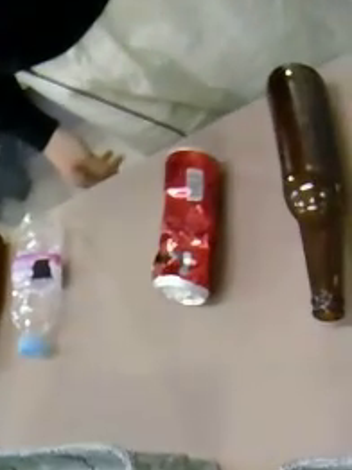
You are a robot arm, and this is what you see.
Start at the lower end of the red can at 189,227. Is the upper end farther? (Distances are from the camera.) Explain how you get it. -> Ends: upper 194,150; lower 179,303
Axis, lower to upper (right, down, forward): [0.14, -0.92, 0.36]
Result: Yes
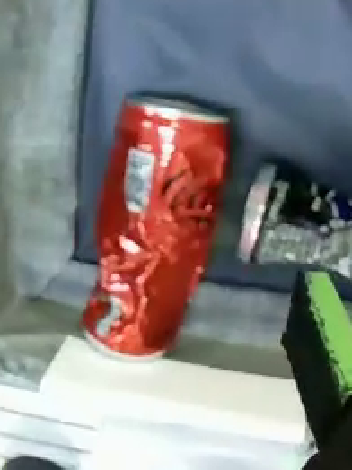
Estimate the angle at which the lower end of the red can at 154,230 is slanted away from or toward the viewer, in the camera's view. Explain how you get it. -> Ends: lower 126,356; upper 180,103
Axis, upper to lower (right, down, forward): [-0.21, 0.94, 0.26]
Result: Away by 16°
